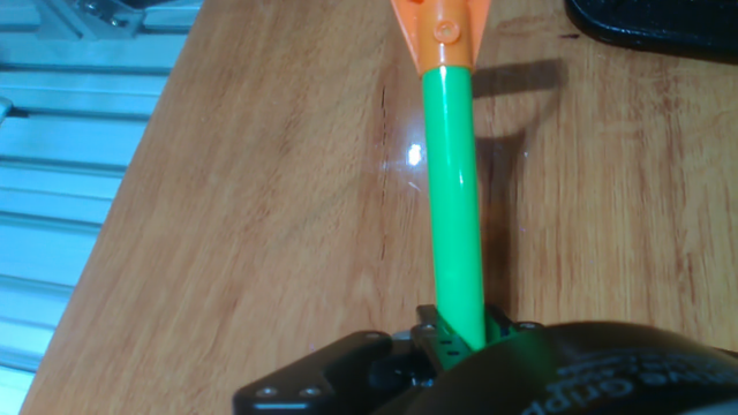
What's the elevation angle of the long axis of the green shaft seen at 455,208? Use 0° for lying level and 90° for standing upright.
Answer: 25 deg
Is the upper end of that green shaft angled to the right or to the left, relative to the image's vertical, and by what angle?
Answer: to the left by 3 deg
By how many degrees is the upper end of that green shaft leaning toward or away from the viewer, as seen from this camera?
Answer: away from the viewer by 2 deg
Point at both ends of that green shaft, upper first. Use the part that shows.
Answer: 447,66 and 464,350
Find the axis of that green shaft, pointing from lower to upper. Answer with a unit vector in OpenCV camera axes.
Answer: x=-0.05, y=-1.00, z=0.04
